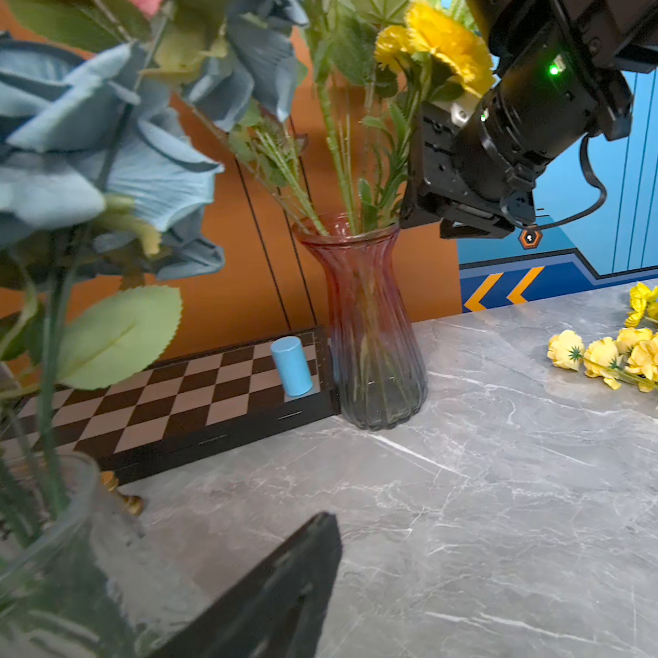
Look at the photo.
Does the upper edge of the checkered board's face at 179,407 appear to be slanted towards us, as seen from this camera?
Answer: No.
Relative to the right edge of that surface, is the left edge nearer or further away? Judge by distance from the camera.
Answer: Further away.
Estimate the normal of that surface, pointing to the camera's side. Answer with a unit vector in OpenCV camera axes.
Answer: (-0.23, -0.86, -0.47)
